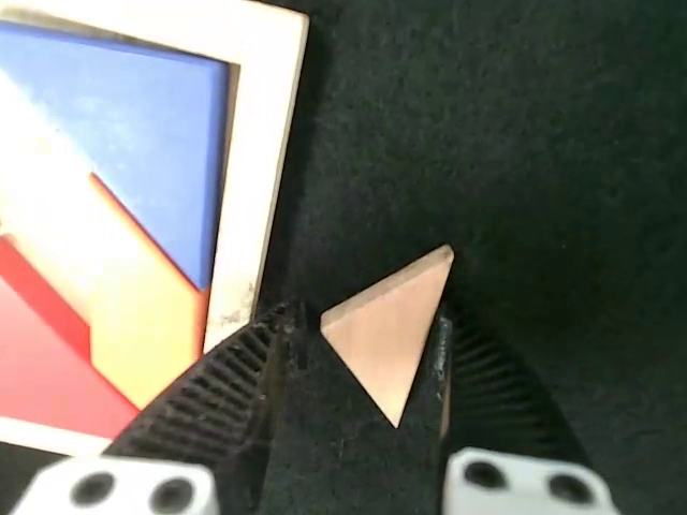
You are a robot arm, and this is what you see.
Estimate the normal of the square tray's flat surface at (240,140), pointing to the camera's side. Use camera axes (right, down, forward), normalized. (-0.05, 0.44, -0.90)
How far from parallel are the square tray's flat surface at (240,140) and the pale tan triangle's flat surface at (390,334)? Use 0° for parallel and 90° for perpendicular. 2 degrees
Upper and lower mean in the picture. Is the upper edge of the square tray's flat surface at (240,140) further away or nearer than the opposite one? Nearer
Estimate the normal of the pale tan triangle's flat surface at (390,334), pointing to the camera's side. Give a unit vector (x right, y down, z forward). (-0.02, 0.45, -0.89)
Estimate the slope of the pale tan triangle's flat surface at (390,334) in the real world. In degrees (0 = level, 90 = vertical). 1 degree
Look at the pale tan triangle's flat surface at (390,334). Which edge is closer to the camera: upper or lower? Upper
